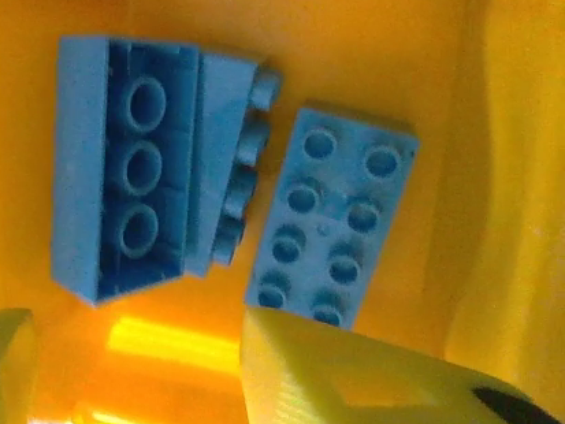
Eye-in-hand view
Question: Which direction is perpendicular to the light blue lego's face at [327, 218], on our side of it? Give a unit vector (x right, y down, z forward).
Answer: (-0.20, 0.31, -0.93)

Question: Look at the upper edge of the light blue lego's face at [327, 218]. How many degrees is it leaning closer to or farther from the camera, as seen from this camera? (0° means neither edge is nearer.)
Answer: 19° closer to the camera

